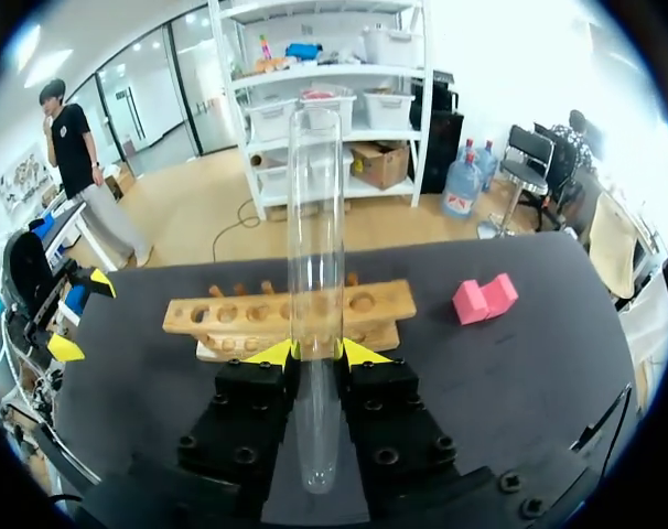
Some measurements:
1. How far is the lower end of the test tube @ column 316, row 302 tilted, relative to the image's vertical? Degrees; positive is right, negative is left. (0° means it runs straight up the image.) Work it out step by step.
Ends: lower column 321, row 493; upper column 315, row 107
Result: 1
